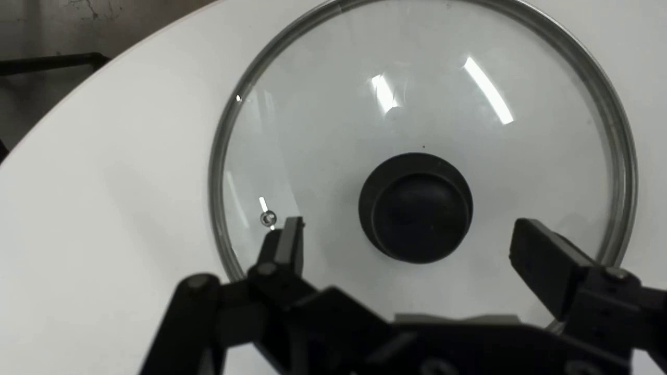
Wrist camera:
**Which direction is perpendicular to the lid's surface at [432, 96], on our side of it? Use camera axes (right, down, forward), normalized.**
[-0.13, 0.14, -0.98]

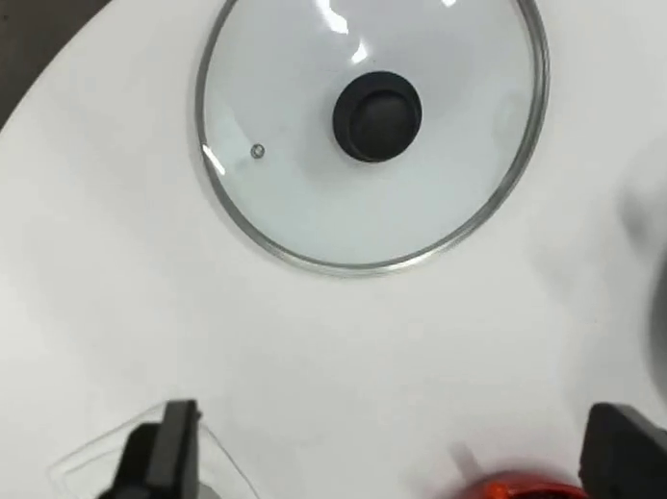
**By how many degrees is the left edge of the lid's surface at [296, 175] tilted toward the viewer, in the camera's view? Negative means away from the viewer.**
2

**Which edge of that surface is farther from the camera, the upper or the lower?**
the lower edge

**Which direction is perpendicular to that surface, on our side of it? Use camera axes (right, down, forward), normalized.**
[0.09, 0.33, -0.94]

